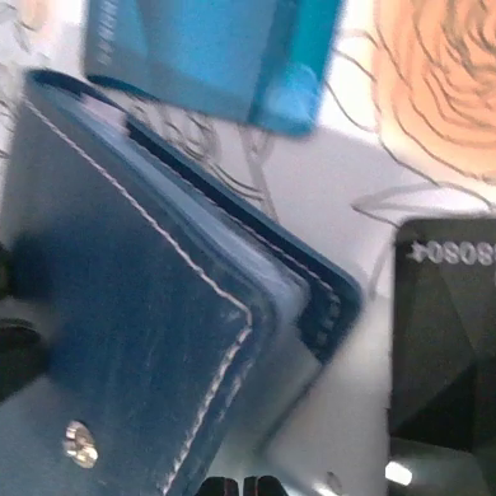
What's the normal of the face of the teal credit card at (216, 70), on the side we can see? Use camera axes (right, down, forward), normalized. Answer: (-0.54, 0.15, -0.83)
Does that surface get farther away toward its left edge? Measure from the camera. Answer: yes
